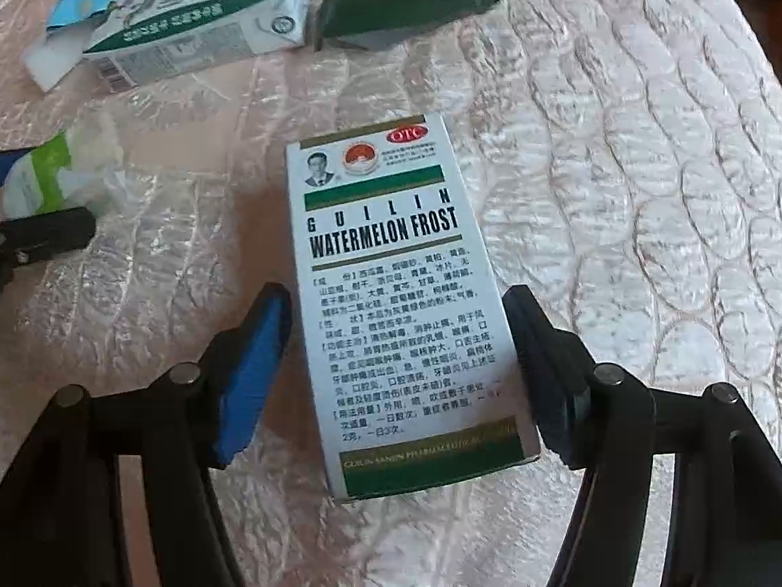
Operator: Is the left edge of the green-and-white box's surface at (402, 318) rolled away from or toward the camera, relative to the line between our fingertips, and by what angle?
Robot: away by 7°
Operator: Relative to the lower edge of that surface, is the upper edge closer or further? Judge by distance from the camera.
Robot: further
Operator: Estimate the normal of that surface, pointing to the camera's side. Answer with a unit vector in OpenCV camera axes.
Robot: x=-0.11, y=-0.31, z=-0.95
